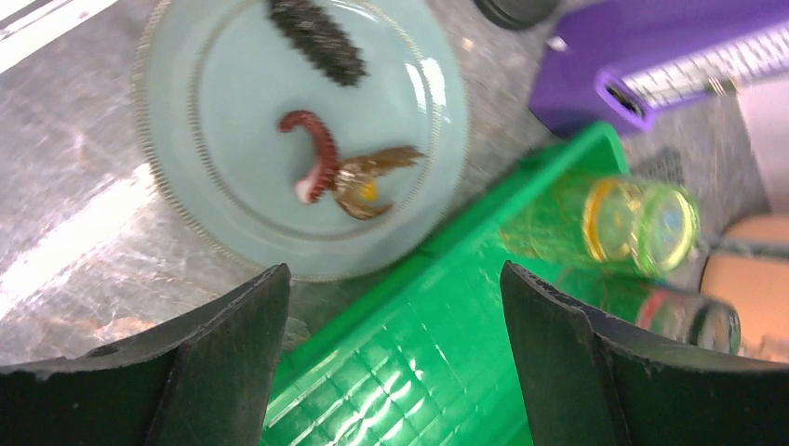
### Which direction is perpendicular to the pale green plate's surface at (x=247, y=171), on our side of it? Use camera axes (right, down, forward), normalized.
x=0.41, y=0.15, z=-0.90

